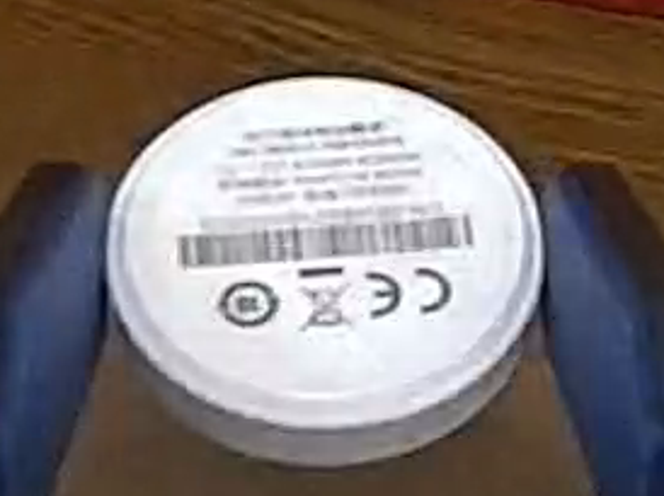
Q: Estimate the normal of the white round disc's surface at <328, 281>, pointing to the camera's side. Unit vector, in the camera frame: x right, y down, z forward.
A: [0.00, -0.60, -0.80]
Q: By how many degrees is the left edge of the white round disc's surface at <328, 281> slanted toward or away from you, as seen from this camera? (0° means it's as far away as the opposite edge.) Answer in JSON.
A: {"direction": "none", "degrees": 0}
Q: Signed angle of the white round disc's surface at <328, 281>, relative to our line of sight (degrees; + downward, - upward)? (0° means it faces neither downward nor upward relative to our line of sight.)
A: -36
